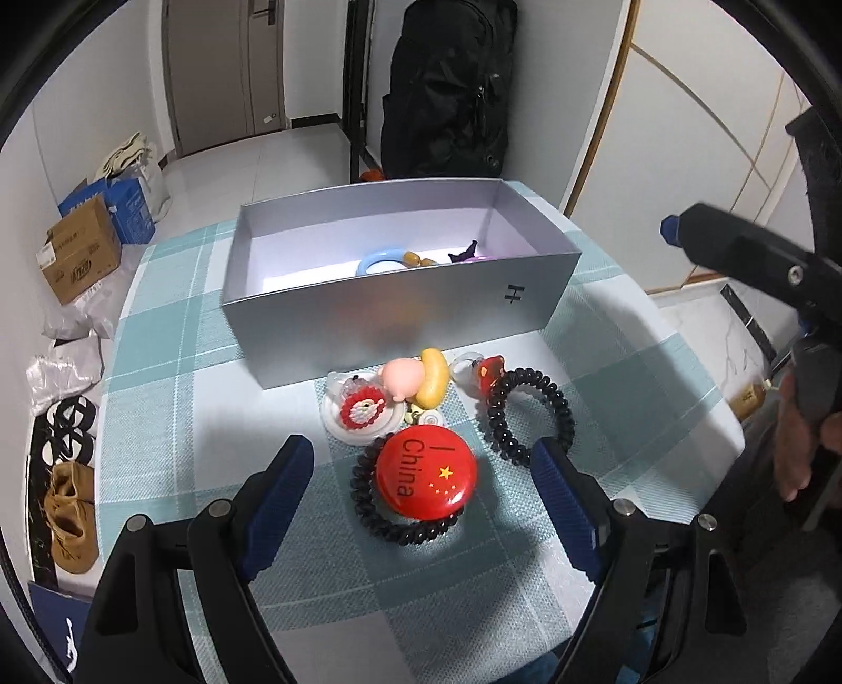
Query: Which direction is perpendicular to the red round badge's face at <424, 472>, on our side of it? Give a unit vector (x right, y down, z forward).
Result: (0.01, -0.59, -0.81)
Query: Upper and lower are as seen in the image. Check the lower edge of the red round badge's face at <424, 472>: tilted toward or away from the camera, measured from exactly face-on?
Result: Toward
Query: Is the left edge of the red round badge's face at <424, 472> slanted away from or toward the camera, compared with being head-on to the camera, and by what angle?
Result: 1° toward
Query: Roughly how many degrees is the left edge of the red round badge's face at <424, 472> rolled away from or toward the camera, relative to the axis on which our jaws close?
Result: 0°
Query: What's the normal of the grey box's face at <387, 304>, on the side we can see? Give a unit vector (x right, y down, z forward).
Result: (0.32, 0.74, -0.59)
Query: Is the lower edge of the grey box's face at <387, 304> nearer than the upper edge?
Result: No
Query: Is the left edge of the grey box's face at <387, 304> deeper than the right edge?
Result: No
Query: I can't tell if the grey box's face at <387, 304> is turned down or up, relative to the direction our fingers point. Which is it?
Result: Down
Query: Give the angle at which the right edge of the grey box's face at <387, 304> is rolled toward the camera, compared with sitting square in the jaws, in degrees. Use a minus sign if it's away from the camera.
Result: -18
